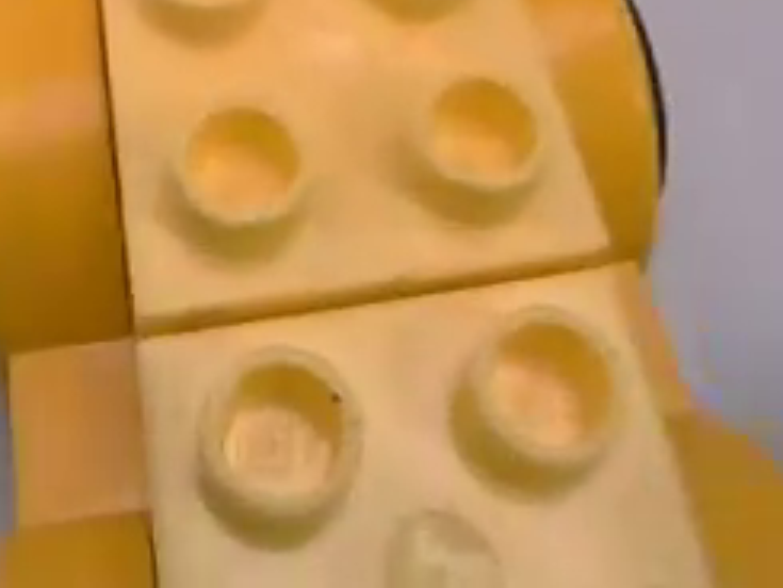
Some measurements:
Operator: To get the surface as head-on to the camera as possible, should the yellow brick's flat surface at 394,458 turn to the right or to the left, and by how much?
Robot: turn it left by 8°
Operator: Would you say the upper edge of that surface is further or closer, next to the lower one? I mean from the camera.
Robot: further
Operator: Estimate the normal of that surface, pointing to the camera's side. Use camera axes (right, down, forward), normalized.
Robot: [0.13, -0.35, -0.93]
